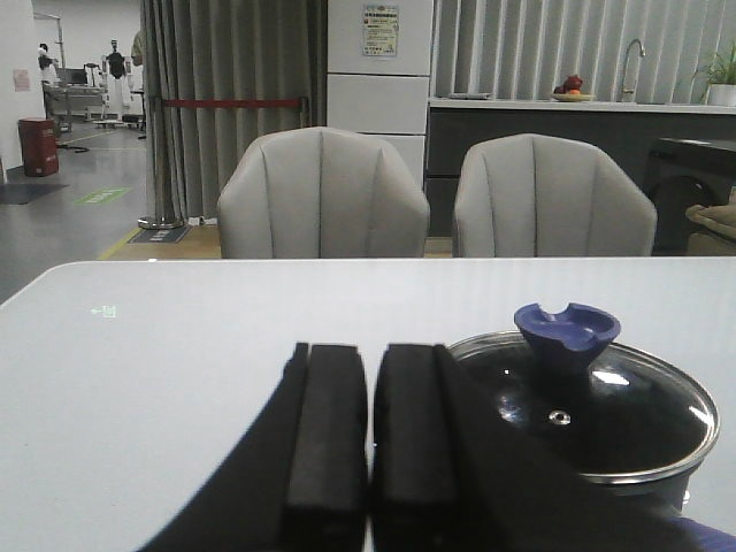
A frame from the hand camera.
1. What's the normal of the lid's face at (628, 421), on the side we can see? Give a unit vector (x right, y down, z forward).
x=0.06, y=-0.91, z=-0.41
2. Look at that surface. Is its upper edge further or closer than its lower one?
Further
